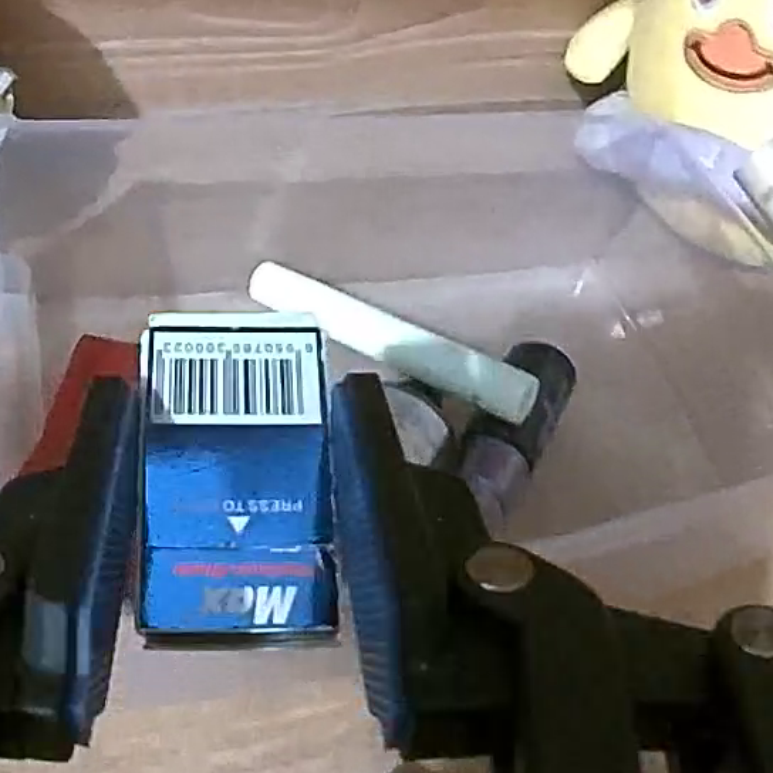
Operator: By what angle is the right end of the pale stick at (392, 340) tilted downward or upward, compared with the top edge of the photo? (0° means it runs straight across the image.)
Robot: Downward by 26°
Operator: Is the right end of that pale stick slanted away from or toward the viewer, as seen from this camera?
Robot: Toward the viewer
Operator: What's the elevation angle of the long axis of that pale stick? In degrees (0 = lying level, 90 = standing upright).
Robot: 14°
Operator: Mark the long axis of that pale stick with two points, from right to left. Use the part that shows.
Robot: (532, 407) and (253, 272)
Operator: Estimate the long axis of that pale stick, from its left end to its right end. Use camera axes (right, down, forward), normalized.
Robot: (0.81, 0.42, -0.40)
